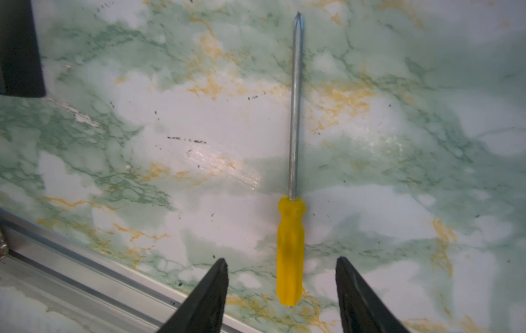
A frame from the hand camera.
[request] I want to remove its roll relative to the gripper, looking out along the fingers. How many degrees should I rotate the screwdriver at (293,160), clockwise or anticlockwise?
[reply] turn it 1° anticlockwise
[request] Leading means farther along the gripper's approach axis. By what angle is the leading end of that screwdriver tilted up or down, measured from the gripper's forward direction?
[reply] 73° up
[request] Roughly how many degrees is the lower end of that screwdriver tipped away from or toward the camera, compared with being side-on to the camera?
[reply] 14° away from the camera
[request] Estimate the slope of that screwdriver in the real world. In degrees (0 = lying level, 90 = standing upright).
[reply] 4°
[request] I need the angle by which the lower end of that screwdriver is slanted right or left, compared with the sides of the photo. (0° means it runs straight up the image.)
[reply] 2° left
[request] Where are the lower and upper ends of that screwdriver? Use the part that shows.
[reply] (288,305) and (299,12)
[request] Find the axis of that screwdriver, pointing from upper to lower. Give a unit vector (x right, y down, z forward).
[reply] (-0.01, 0.98, 0.19)
